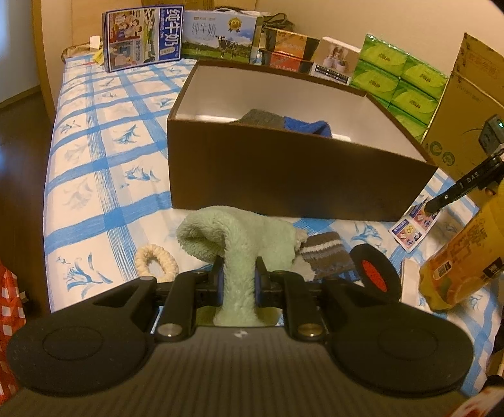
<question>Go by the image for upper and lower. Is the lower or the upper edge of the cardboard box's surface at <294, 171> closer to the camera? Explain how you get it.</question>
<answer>Normal (right, down, forward): [0.06, 0.75, -0.66]
Result: The upper edge</answer>
